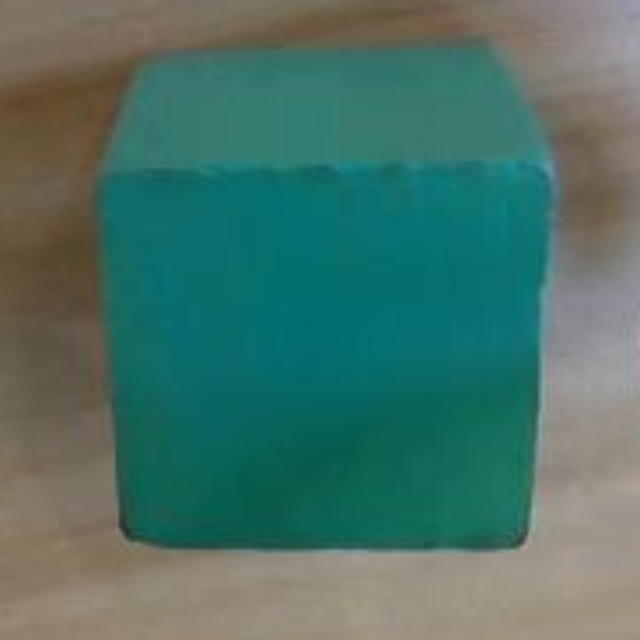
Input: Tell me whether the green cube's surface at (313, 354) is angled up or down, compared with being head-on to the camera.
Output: down
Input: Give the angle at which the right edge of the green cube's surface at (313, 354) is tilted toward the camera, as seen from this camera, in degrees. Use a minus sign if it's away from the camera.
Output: -1
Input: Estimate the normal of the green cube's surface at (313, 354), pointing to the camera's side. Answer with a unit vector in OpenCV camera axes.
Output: (0.02, 0.41, -0.91)
